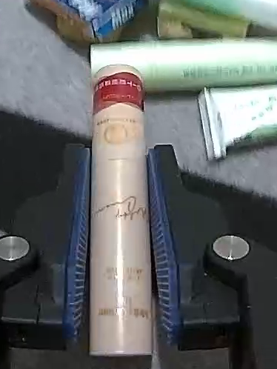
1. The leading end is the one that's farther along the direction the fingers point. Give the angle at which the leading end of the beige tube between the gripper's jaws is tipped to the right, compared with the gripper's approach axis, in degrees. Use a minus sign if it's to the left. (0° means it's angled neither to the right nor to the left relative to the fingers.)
0
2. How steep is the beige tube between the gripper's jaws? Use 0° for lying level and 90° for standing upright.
1°
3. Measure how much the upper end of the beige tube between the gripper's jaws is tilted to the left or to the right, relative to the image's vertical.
0°
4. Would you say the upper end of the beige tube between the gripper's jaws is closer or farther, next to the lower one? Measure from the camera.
farther
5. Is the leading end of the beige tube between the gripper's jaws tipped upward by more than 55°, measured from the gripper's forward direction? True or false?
false
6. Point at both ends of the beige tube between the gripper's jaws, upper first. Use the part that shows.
(120, 67) and (122, 358)
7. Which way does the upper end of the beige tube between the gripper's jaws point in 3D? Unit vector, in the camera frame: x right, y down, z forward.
x=-0.03, y=-0.90, z=0.42
